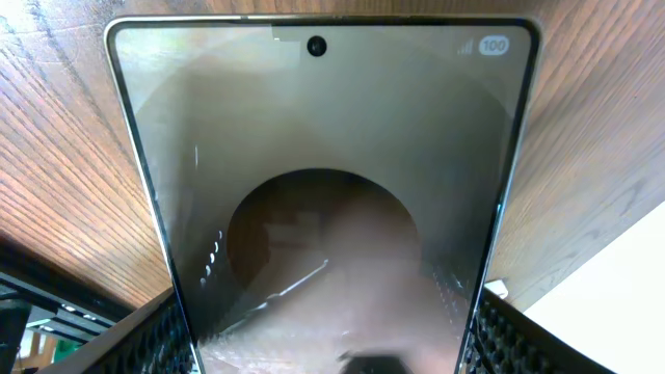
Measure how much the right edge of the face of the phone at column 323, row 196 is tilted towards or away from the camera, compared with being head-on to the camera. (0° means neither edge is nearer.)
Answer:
3 deg towards
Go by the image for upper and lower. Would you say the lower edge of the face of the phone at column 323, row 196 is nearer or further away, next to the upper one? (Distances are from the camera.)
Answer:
further away
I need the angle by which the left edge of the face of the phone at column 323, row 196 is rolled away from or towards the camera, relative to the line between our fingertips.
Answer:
1 deg away
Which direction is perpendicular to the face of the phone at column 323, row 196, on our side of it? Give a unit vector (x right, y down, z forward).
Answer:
x=-0.02, y=0.42, z=-0.91
